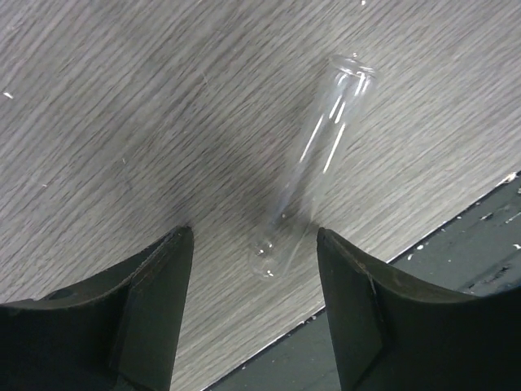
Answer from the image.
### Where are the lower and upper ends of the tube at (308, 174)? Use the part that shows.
(261, 278) and (359, 61)

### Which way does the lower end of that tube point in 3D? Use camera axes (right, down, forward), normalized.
(-0.36, 0.88, 0.31)

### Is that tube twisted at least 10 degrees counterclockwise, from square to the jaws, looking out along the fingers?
nope

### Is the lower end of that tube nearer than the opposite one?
nope

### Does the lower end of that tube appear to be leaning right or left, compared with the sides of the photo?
left

